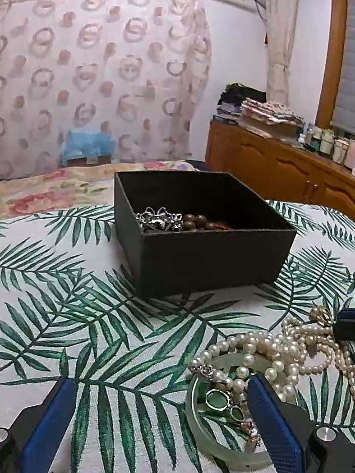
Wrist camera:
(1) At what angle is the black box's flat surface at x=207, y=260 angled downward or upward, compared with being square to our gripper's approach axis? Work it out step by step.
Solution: Normal (right, down, forward): [0.31, 0.54, -0.78]
Fingers: [-0.06, -0.01, 1.00]
Result: down by 33 degrees
